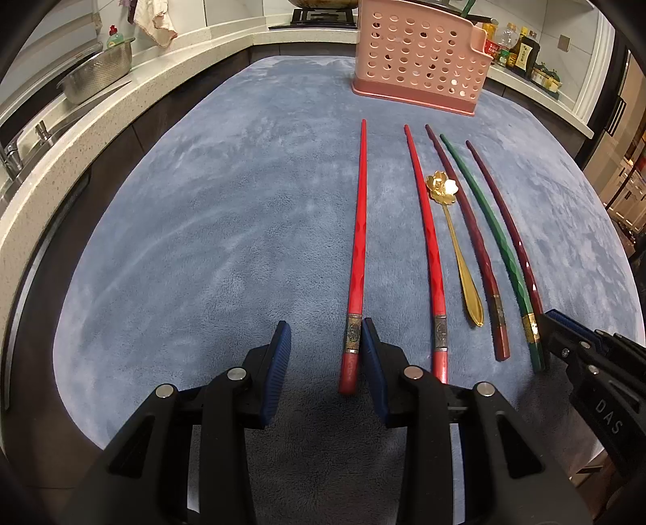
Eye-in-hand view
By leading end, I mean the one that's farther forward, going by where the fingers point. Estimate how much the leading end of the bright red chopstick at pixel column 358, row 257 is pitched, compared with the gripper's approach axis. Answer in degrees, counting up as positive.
45
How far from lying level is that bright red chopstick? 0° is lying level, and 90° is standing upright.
0 deg
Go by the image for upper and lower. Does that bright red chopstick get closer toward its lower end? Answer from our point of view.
Yes
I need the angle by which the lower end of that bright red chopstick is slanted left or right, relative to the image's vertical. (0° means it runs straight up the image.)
Left by 4 deg
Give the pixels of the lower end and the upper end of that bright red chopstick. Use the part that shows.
column 346, row 395 and column 363, row 119
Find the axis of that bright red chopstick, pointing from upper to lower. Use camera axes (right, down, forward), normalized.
[-0.13, 0.86, -0.49]
